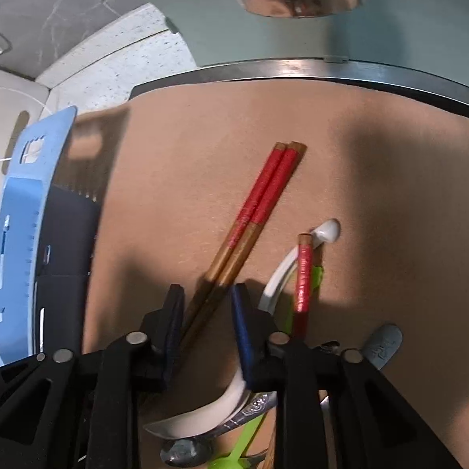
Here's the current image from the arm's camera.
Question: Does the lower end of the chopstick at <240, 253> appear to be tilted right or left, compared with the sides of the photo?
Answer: left

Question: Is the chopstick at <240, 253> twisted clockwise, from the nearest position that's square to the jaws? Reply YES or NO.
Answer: YES

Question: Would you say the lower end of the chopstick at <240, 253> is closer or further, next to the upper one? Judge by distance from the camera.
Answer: further

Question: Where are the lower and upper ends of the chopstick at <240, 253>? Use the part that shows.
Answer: <174, 360> and <300, 142>

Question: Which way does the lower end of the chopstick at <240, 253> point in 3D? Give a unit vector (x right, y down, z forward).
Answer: [-0.49, 0.87, 0.11]

